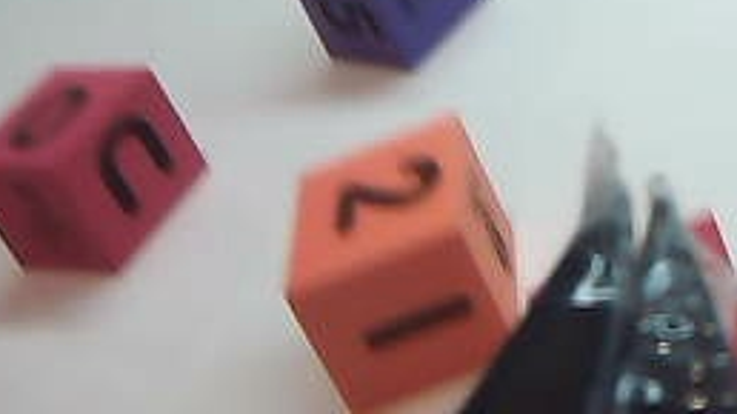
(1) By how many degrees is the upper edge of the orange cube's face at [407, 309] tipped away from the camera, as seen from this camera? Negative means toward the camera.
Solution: -43
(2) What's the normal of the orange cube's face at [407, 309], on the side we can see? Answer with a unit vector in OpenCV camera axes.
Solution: [-0.02, 0.63, -0.77]
